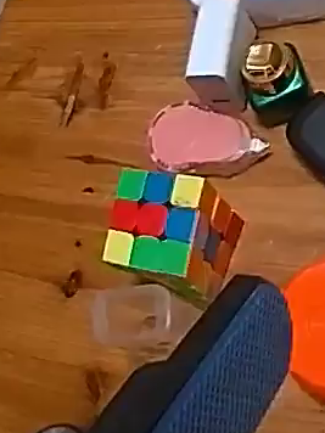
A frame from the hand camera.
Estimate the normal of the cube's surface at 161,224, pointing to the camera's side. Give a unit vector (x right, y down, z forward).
x=-0.43, y=-0.30, z=-0.85
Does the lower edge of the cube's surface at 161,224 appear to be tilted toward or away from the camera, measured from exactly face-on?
Toward the camera
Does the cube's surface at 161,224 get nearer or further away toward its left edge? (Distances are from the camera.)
Further away
